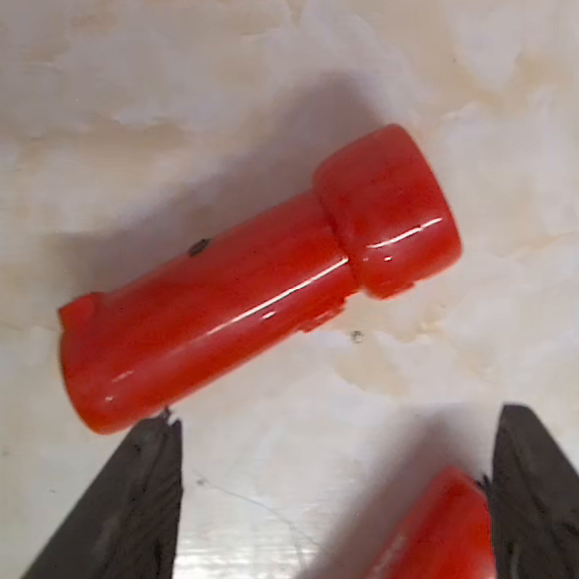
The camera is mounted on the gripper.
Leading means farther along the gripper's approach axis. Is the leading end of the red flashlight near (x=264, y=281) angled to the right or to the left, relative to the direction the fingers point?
right
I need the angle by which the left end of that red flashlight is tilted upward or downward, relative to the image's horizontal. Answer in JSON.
{"direction": "down", "degrees": 29}
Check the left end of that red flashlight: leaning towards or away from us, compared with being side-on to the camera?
away
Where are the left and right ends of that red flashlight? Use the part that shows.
(x=67, y=390) and (x=439, y=185)
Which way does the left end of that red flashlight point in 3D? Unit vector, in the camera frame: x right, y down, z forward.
x=-0.89, y=0.44, z=0.11
